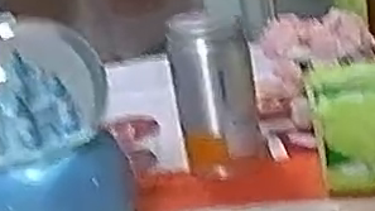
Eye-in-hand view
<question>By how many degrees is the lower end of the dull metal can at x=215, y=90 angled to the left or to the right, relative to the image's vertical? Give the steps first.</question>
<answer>Ends: lower x=226, y=171; upper x=203, y=9
Result: 8° to the right</answer>
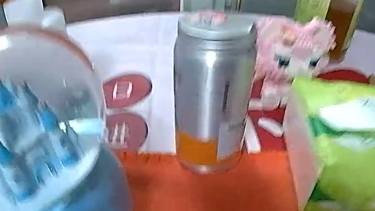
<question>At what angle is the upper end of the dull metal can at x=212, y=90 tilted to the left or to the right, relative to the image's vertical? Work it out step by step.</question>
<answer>Ends: upper x=216, y=11; lower x=209, y=171
Result: 3° to the right</answer>
